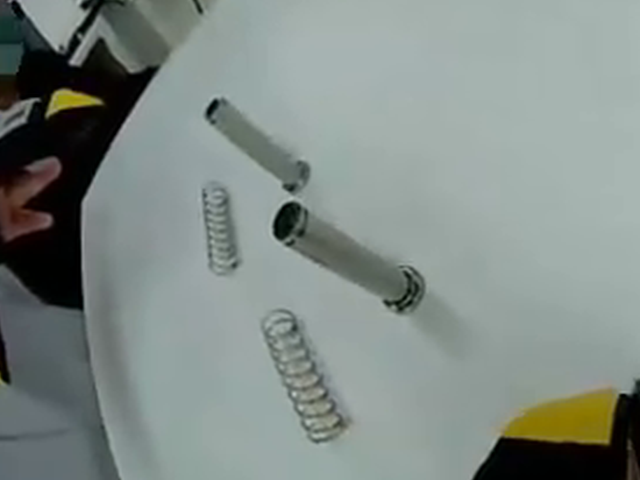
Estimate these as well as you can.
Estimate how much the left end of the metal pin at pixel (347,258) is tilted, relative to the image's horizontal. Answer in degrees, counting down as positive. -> -31
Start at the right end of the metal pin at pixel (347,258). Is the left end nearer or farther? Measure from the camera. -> nearer
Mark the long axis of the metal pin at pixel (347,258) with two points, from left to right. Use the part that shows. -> (276,213) and (421,299)
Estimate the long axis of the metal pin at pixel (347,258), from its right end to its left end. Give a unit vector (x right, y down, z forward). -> (-0.67, -0.38, -0.64)
